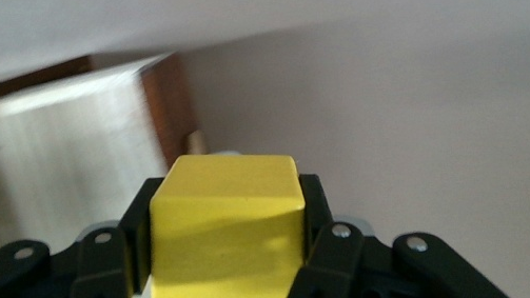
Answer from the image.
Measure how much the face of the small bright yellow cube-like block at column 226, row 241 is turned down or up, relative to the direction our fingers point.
Up by 2°
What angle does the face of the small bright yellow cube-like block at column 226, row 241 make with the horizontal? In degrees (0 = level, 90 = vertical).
8°
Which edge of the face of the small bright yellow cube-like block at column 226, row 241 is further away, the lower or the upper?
The lower edge
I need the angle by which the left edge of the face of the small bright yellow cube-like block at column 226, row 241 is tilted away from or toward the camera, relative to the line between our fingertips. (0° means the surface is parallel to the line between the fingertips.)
0°
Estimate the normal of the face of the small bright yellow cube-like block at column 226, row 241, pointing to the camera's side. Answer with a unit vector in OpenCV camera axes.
(0.02, 0.32, -0.95)
